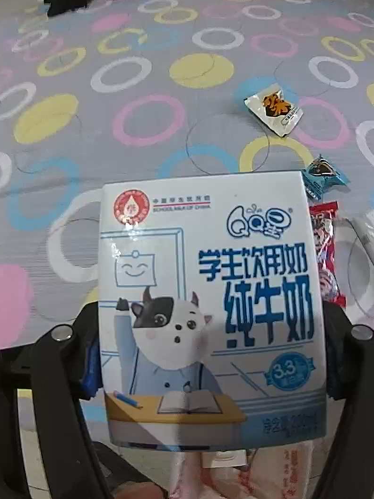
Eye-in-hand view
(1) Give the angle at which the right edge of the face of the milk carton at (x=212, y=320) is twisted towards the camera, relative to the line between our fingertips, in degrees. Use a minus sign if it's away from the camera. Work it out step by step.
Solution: Normal (right, down, forward): [-0.08, -0.18, -0.98]
Line between the fingertips: [1.00, 0.01, -0.07]
Result: 1
